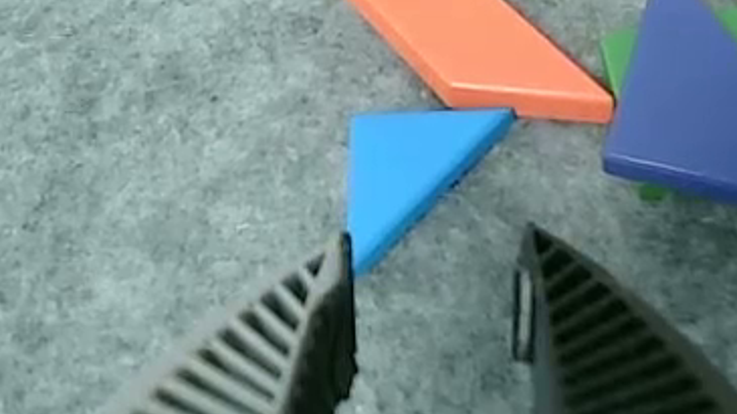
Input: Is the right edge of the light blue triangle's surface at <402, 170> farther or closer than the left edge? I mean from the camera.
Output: Closer
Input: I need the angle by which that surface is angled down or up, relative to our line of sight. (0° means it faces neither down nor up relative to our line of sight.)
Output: Up by 23°
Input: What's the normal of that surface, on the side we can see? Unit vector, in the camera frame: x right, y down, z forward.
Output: (-0.26, -0.35, -0.90)
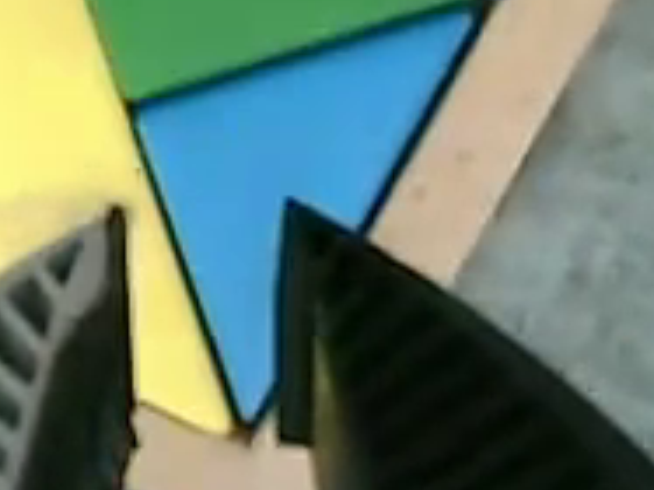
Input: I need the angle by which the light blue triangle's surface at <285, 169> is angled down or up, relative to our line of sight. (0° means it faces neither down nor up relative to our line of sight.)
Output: Down by 22°
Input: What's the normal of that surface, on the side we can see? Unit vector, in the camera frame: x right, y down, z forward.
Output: (0.05, 0.42, -0.91)
